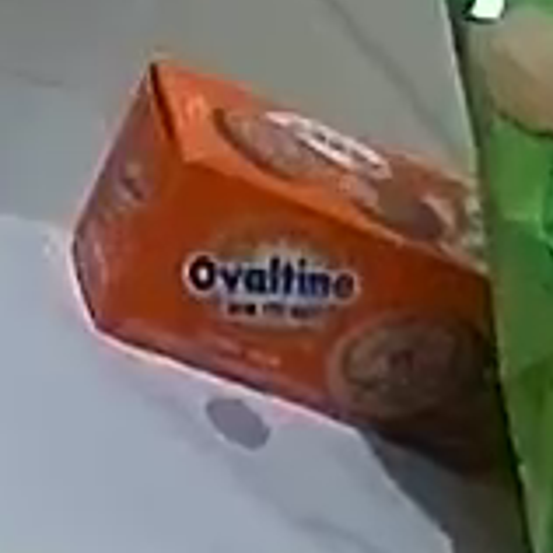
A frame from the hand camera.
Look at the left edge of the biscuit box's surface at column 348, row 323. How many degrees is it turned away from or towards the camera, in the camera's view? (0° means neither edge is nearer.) towards by 11°
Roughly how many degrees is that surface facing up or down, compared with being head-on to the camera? down by 36°
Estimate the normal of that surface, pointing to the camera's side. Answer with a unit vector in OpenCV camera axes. x=0.14, y=0.56, z=-0.82
